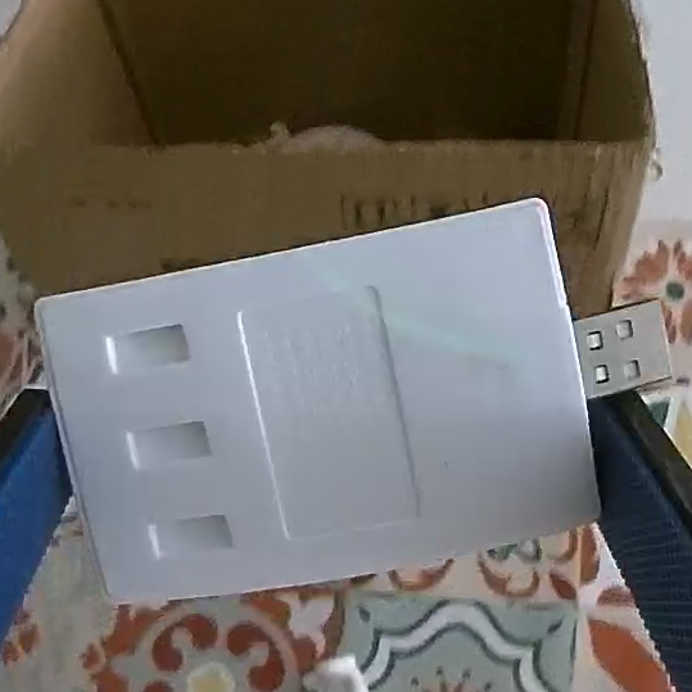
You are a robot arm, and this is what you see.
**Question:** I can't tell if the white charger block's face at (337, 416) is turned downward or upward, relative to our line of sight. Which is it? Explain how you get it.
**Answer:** Normal (right, down, forward): (-0.03, 0.09, -1.00)
Result: down

